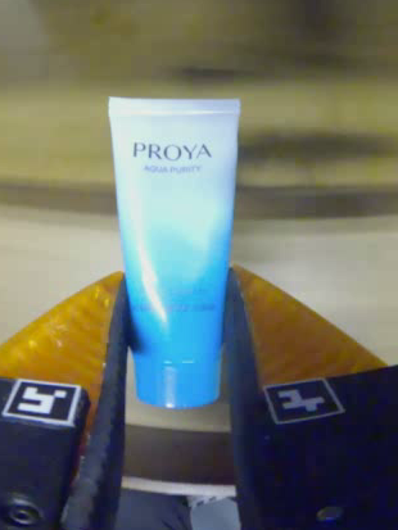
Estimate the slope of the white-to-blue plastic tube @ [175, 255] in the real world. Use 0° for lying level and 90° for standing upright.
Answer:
34 degrees
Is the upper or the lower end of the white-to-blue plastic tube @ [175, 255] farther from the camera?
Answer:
lower
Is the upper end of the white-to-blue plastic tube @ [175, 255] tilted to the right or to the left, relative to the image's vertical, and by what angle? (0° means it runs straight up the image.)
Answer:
left by 1 degree
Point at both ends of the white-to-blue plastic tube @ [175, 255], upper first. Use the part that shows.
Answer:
[174, 97] and [177, 409]
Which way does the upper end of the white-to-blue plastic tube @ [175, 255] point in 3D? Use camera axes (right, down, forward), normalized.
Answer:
(0.01, -0.90, -0.44)
